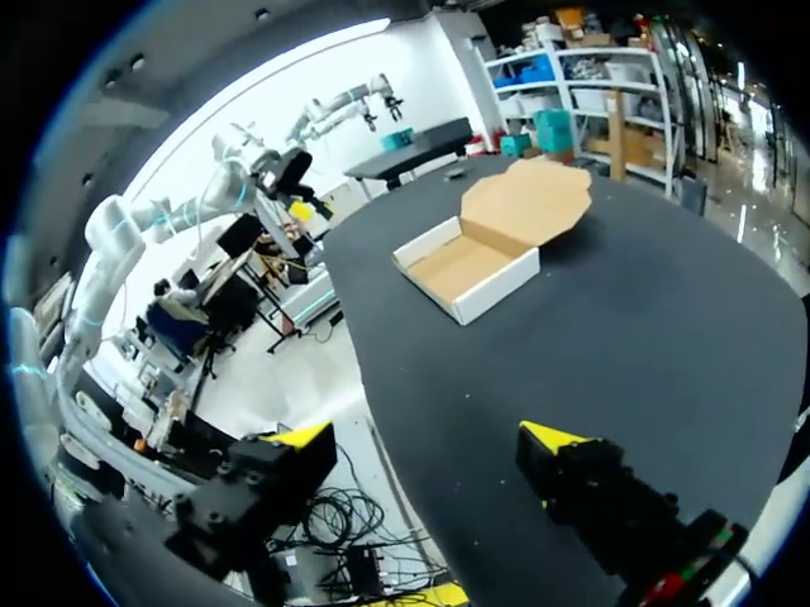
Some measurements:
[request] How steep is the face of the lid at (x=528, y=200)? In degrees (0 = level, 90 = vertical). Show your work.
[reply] Normal (right, down, forward): [-0.63, -0.51, -0.58]
Up: [-0.41, -0.69, -0.59]
Result: 17°
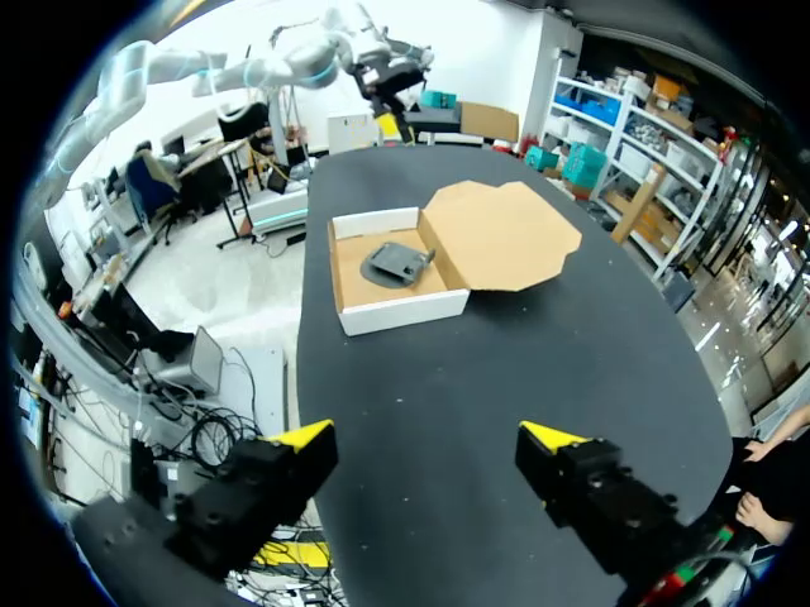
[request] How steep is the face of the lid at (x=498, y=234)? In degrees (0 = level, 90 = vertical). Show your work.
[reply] Normal (right, down, forward): [-0.30, -0.56, -0.77]
Up: [0.02, -0.65, -0.76]
Result: 19°
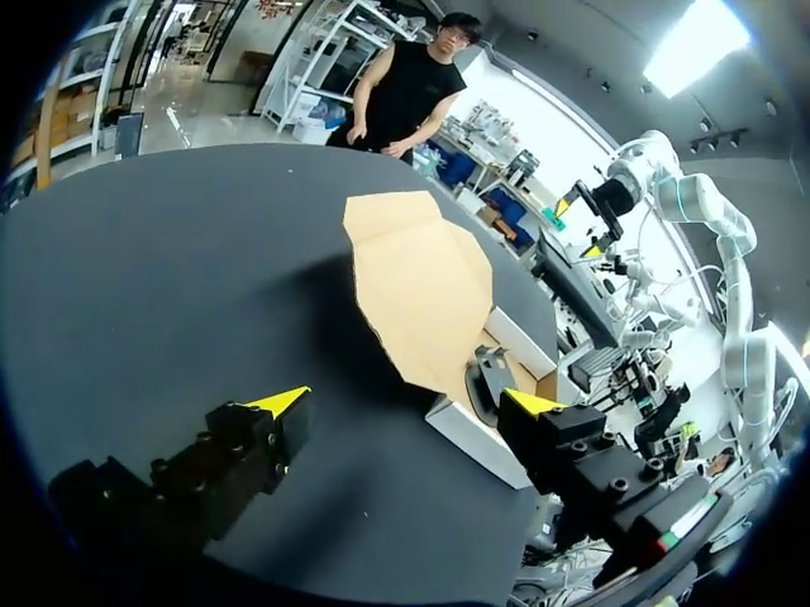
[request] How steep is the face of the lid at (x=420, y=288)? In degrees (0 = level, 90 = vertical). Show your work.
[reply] Normal (right, down, forward): [0.72, -0.36, -0.60]
Up: [0.52, -0.61, -0.60]
Result: 18°
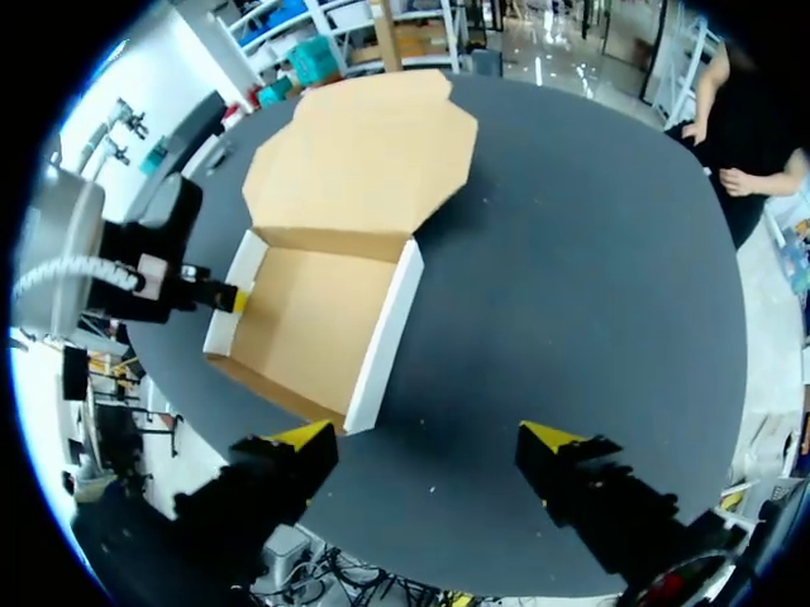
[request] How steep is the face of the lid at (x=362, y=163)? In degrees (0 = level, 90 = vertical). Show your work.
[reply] Normal (right, down, forward): [-0.35, -0.04, -0.94]
Up: [-0.24, -0.33, -0.92]
Result: 18°
